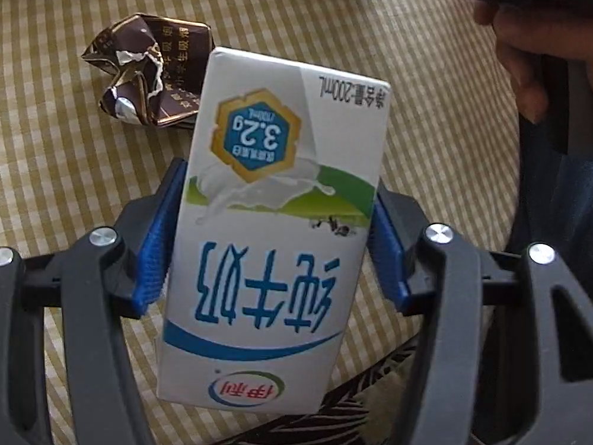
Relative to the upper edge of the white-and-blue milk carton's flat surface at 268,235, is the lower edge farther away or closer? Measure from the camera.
farther away
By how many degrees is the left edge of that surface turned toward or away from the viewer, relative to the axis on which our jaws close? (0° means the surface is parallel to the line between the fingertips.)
toward the viewer by 6 degrees
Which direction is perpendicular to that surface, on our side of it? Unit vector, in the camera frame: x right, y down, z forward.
x=0.19, y=0.16, z=-0.97
